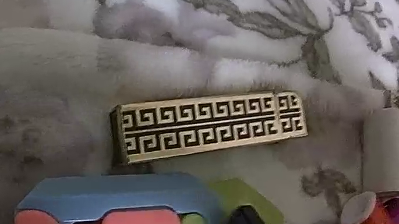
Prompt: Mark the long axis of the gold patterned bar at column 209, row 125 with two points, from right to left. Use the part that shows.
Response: column 304, row 110 and column 113, row 139

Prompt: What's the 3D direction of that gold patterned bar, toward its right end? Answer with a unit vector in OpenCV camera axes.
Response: x=0.89, y=-0.11, z=0.43

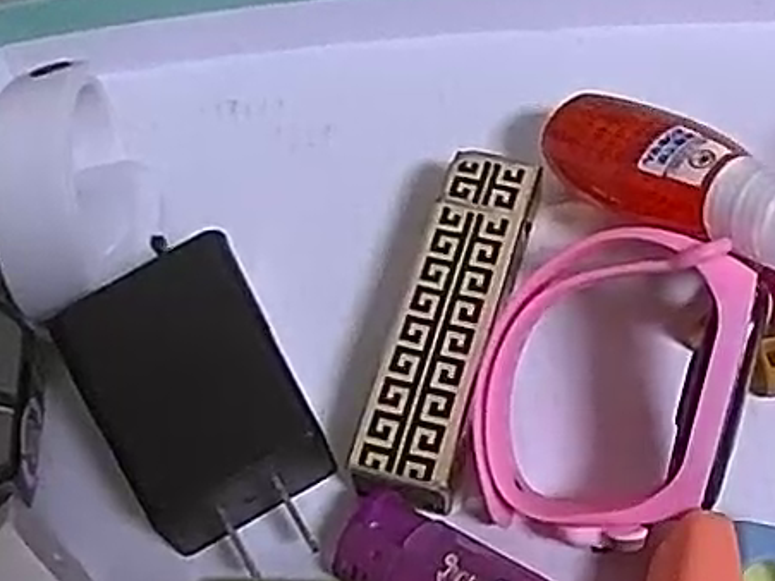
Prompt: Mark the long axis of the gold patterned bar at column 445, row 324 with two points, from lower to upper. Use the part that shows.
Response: column 385, row 494 and column 506, row 156

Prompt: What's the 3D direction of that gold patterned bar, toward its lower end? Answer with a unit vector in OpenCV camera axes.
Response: x=-0.33, y=0.83, z=-0.45

